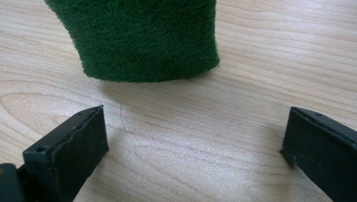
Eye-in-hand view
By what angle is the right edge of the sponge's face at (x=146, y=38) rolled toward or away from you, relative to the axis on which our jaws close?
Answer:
away by 2 degrees
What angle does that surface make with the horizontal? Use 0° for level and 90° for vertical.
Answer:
90 degrees
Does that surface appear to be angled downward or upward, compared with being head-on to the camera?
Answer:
down
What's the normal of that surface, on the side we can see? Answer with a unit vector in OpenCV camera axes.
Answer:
(0.04, 0.90, -0.43)
